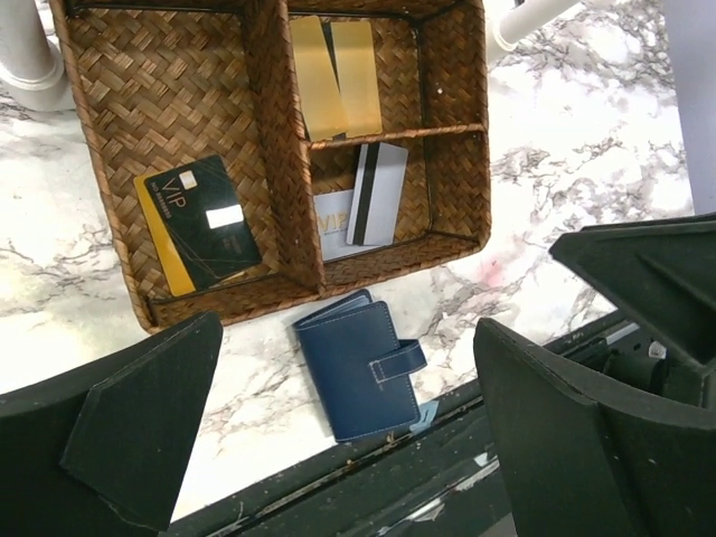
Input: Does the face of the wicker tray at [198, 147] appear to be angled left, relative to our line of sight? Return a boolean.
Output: false
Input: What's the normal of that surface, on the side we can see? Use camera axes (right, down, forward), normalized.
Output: [0.49, 0.18, -0.85]
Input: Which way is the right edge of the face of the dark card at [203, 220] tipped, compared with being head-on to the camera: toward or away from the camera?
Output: away
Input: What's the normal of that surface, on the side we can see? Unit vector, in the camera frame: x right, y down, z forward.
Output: [0.50, 0.15, -0.85]
